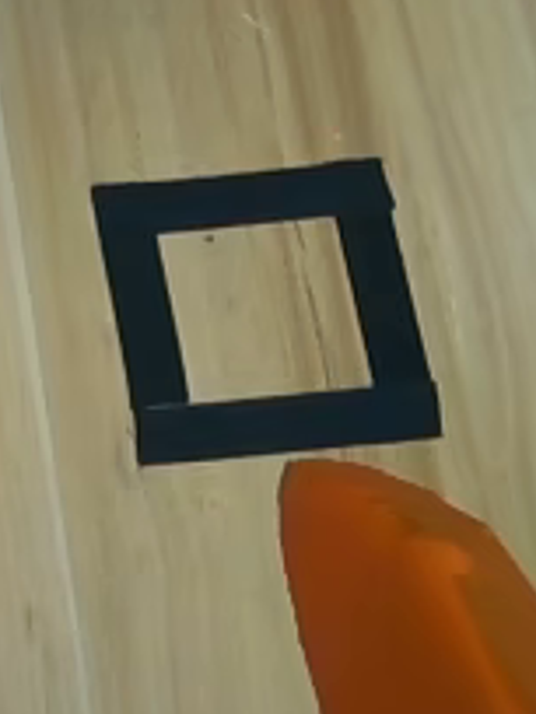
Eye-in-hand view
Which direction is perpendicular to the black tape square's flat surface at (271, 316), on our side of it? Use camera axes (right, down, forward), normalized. x=0.26, y=-0.31, z=-0.91
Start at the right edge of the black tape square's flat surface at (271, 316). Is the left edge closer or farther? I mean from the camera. closer
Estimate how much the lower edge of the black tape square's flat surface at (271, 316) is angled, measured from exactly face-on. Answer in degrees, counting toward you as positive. 21
